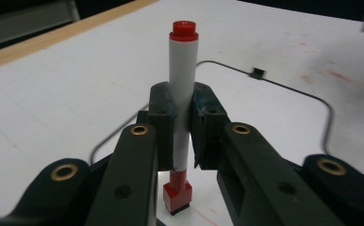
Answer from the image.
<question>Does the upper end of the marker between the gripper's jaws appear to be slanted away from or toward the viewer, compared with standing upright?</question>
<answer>away</answer>
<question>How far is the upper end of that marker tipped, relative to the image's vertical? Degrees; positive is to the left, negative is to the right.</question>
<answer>-2</answer>
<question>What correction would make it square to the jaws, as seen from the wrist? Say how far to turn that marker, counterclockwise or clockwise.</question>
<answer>0 degrees</answer>
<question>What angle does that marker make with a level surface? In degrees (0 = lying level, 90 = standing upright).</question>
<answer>71 degrees</answer>
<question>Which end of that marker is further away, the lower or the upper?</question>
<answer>lower</answer>
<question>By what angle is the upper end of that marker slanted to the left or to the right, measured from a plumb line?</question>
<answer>left by 2 degrees</answer>
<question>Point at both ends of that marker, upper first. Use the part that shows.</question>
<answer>x=184, y=21 and x=178, y=214</answer>
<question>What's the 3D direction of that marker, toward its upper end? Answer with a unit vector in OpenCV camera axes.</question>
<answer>[0.03, -0.90, -0.42]</answer>
